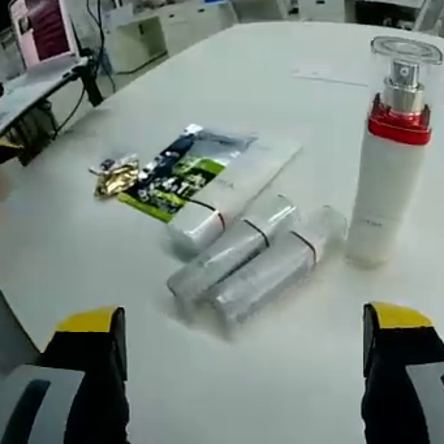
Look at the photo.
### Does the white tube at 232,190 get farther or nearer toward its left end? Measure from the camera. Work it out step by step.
Ends: left 176,245; right 289,134
Axis, right to left (right, down, forward): x=-0.58, y=0.62, z=-0.53
Result: Nearer.

